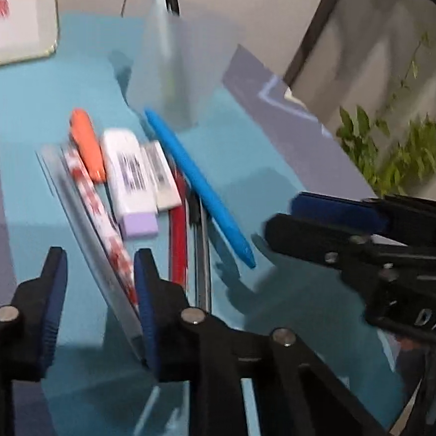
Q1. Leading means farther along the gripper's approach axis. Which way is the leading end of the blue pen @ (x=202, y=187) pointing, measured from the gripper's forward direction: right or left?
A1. Left

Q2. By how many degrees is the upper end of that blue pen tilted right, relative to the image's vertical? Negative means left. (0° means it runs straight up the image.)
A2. -34

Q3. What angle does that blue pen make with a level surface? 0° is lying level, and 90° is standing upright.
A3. 1 deg

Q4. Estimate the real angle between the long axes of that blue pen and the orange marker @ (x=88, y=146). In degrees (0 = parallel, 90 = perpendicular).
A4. 6 deg

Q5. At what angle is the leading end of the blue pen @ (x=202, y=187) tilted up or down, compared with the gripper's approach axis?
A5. Up by 37 deg

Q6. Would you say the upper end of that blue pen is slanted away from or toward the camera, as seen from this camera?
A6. Away

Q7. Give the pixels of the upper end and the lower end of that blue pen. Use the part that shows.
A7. (x=145, y=109) and (x=254, y=268)

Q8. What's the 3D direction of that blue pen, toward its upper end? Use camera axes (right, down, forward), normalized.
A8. [-0.53, -0.79, 0.30]

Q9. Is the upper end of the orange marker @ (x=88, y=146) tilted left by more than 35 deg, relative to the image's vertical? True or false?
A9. False

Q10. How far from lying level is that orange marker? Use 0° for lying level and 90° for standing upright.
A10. 2 deg

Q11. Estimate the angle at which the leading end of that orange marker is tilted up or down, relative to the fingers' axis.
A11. Up by 39 deg

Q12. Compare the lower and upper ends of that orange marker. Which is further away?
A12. Upper

